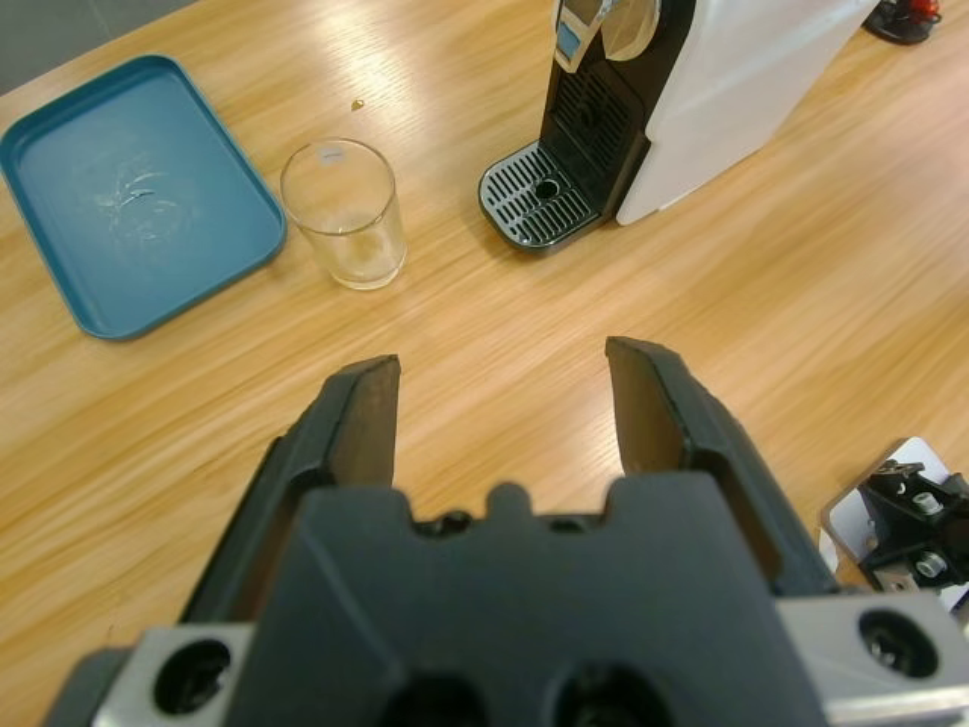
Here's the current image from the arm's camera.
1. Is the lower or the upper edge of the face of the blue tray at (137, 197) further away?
Upper.
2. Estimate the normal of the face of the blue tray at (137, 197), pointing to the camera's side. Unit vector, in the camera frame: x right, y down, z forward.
[0.04, -0.29, -0.96]
